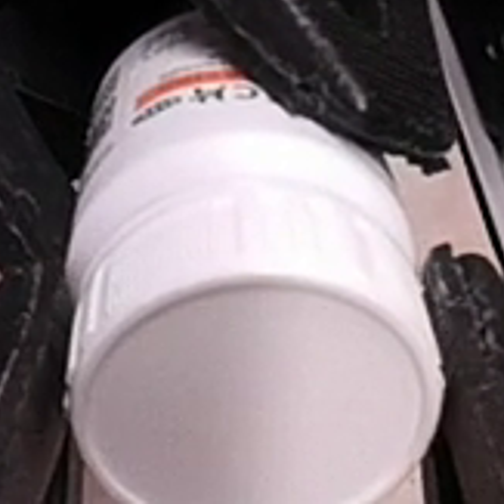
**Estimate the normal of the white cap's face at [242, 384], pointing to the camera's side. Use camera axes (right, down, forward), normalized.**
[0.04, 0.44, -0.90]

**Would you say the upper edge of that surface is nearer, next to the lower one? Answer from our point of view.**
yes

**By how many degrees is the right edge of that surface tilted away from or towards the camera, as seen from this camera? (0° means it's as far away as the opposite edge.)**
away by 2°

